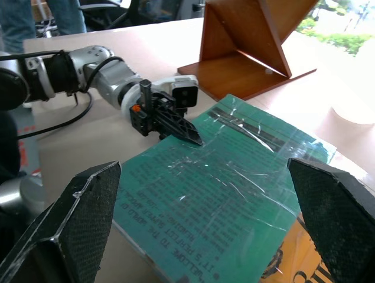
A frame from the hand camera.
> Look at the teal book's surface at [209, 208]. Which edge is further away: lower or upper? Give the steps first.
Normal (right, down, forward): x=0.04, y=-0.73, z=-0.68
Result: The upper edge
